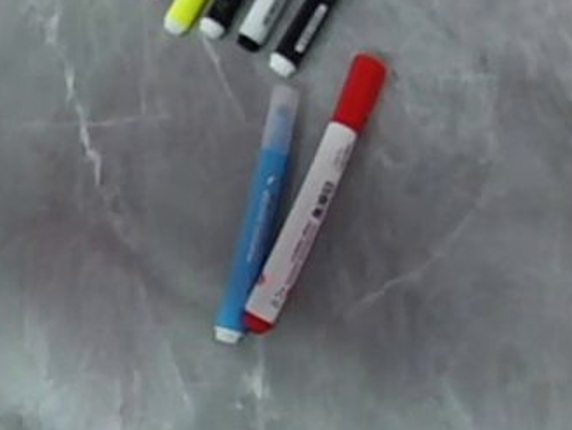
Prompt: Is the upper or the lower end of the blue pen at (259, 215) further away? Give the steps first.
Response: Ends: upper (289, 87); lower (223, 342)
Axis, lower to upper (right, down, forward): [0.24, -0.95, 0.22]
Result: Upper.

